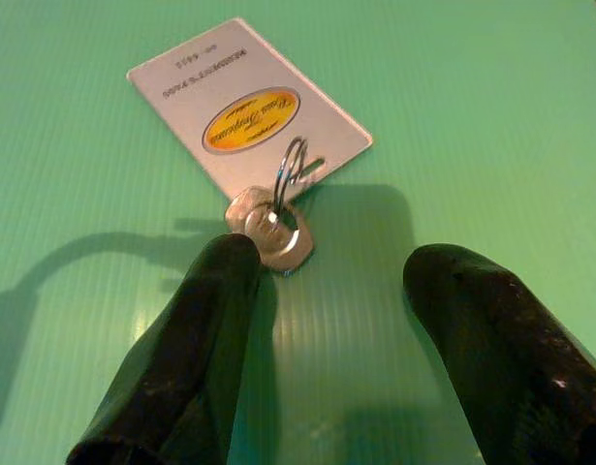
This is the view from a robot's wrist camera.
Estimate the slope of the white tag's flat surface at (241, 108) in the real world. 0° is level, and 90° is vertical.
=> 2°
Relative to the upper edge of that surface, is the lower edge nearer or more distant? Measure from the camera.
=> nearer
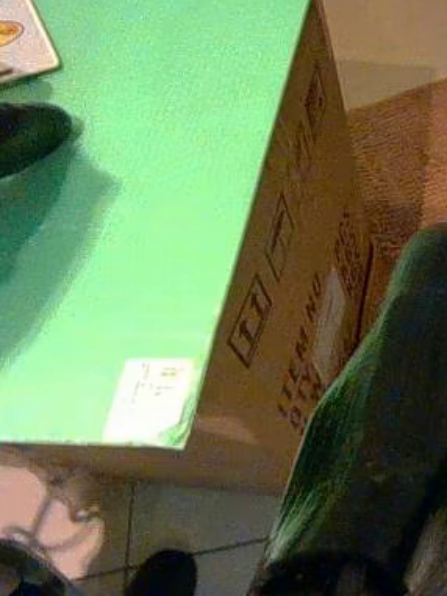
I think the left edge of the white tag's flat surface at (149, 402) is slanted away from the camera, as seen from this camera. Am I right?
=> yes
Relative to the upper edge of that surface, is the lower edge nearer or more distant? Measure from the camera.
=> nearer
